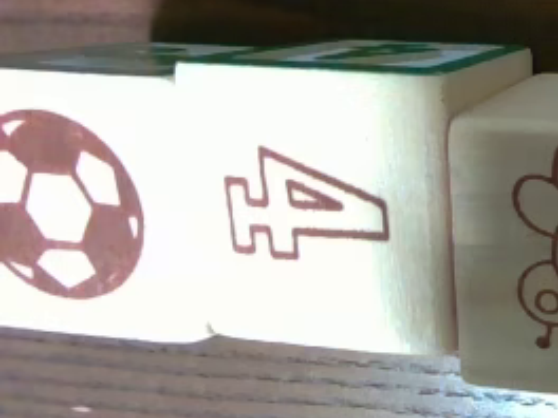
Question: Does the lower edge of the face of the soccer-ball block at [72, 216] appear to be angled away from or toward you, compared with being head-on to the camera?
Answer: away

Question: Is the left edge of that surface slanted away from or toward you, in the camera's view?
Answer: away

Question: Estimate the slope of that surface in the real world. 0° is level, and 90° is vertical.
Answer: 1°

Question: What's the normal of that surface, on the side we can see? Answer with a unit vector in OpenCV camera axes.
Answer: x=-0.59, y=0.29, z=-0.76

